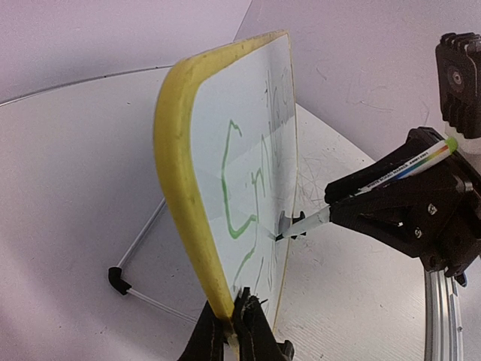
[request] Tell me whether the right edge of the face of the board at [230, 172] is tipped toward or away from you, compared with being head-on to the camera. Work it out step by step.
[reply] Normal (right, down, forward): x=0.96, y=0.02, z=-0.28
Result: away
